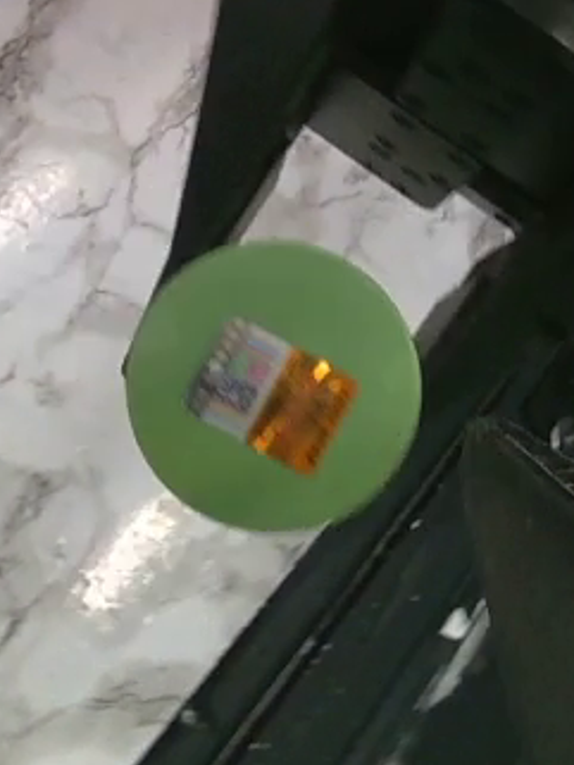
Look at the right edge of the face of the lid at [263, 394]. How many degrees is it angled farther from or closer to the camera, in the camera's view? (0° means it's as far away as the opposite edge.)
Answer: 1 degree closer to the camera
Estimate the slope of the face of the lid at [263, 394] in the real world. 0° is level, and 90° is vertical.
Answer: 33 degrees
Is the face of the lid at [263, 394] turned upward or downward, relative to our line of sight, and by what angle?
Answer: 6 degrees downward
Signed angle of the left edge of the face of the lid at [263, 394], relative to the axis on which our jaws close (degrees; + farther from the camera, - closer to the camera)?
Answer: 3
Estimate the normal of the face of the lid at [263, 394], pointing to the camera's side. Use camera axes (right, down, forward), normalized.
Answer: (0.00, 0.10, -1.00)
